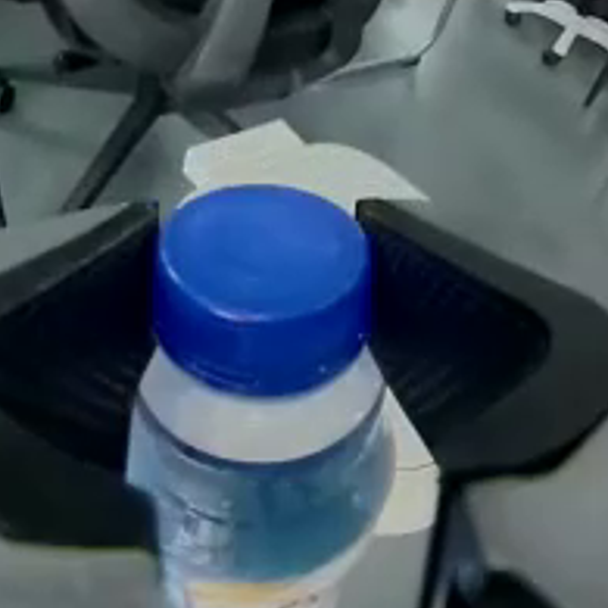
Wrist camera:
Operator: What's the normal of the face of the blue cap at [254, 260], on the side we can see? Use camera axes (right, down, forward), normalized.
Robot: [0.12, -0.47, -0.87]
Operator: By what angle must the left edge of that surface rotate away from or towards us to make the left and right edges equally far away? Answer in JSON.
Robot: {"turn": "away", "degrees": 3}
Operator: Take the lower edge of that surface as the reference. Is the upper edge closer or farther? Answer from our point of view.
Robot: Farther.
